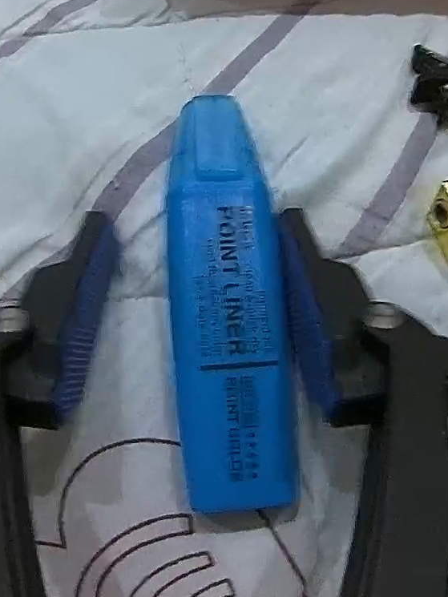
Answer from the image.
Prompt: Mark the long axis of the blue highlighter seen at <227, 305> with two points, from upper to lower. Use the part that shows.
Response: <204, 96> and <247, 510>

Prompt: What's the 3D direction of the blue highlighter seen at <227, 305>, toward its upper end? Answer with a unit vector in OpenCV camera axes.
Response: (-0.10, -0.94, 0.32)

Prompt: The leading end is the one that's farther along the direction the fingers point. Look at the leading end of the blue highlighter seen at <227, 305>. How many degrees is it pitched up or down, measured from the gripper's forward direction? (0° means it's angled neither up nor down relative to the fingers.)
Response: 32 degrees up

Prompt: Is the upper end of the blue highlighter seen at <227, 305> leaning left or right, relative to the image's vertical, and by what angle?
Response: 6 degrees left

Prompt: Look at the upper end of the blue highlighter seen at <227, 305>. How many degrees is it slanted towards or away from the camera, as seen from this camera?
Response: 22 degrees away from the camera

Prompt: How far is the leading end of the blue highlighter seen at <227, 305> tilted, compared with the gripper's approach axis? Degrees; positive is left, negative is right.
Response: 4

